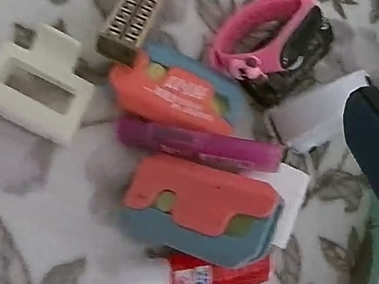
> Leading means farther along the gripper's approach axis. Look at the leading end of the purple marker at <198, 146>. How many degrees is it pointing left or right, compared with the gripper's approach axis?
Left by 70°
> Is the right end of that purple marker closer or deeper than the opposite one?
Closer
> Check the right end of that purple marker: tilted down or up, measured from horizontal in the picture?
Down
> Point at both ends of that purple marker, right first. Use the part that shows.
<282, 161> and <116, 127>
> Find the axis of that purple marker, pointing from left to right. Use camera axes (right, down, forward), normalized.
[0.96, 0.22, -0.18]
